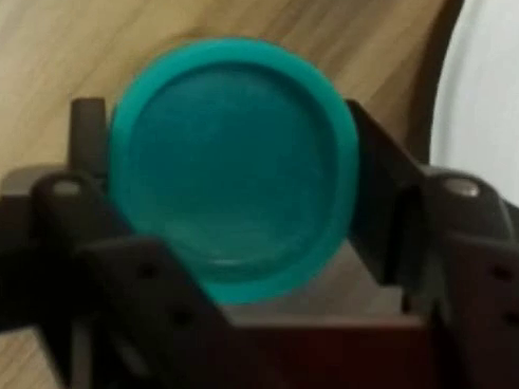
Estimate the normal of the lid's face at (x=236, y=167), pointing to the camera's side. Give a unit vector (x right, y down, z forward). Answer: (0.13, 0.19, -0.97)
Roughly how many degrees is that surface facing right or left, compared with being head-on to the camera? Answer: 6° right
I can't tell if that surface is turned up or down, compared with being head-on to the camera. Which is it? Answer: down
